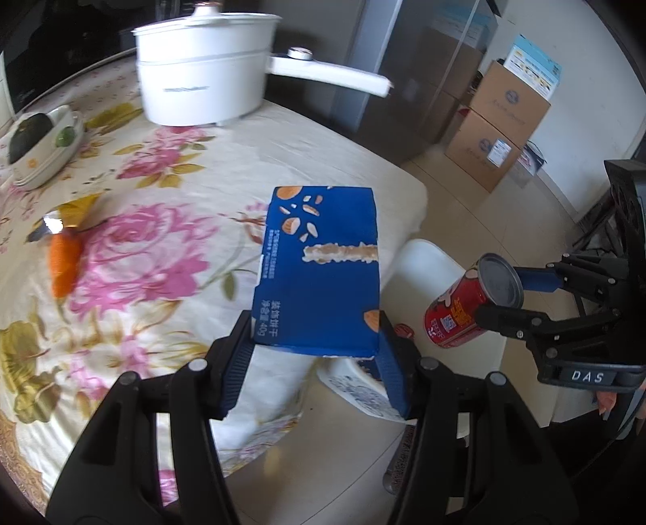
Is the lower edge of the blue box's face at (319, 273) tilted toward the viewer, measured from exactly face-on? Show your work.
Normal (right, down, forward): [-0.01, -0.38, -0.92]
Result: yes
